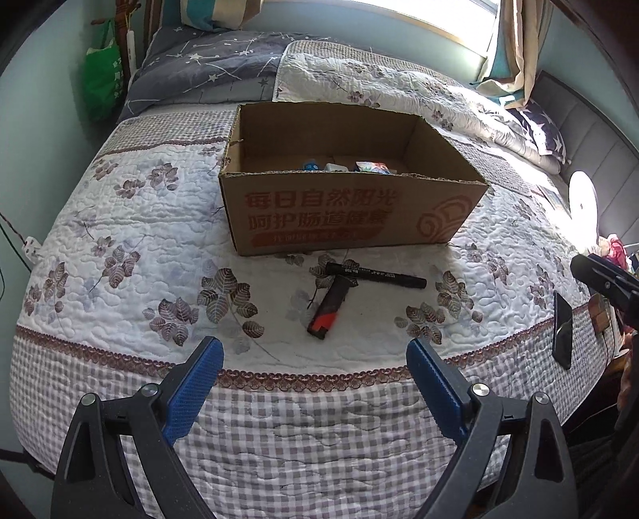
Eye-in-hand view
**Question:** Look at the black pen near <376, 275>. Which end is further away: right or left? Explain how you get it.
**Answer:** Ends: left <325, 267>; right <426, 284>
Axis, right to left (right, down, forward): (-0.98, -0.16, -0.08)
Result: the right end

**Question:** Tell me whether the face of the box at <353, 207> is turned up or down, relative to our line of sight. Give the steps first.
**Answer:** Normal (right, down, forward): (0.18, 0.83, -0.53)
Result: down

